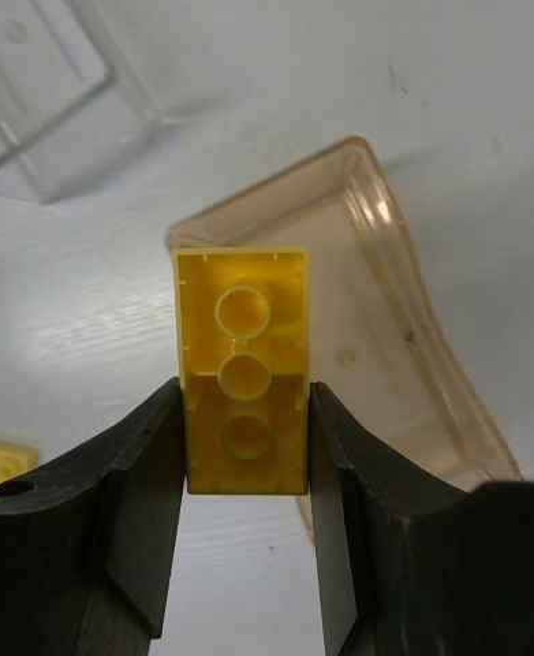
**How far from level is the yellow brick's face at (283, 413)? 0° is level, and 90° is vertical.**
8°

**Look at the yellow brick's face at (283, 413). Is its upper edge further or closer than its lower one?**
Closer

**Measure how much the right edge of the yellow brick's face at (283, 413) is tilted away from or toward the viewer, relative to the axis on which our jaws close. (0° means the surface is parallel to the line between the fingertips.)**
3° away from the viewer

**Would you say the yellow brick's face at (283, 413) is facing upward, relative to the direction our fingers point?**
Yes

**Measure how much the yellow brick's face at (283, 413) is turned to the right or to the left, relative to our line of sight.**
4° to the right

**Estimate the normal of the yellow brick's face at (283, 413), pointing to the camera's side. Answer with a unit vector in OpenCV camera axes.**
[0.04, 0.14, -0.99]

